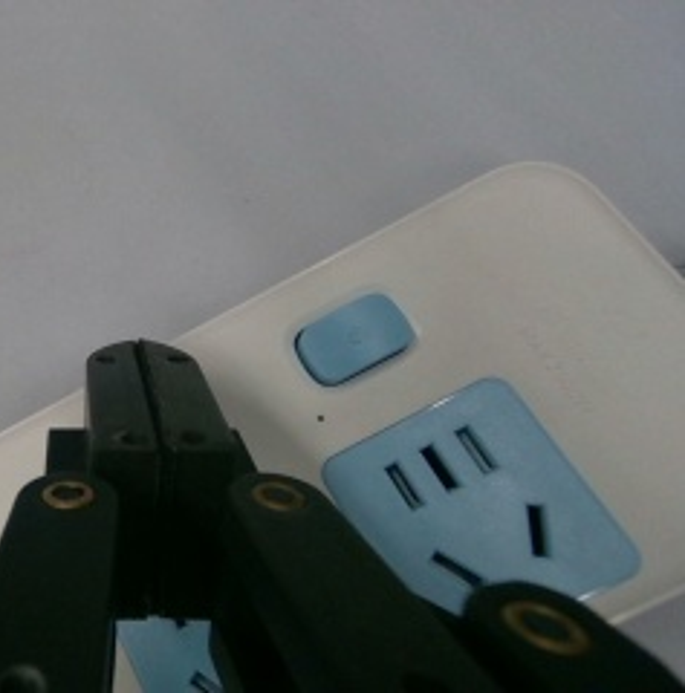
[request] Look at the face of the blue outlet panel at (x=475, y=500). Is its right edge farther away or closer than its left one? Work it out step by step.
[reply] Normal (right, down, forward): [0.19, -0.26, -0.95]
Result: farther away
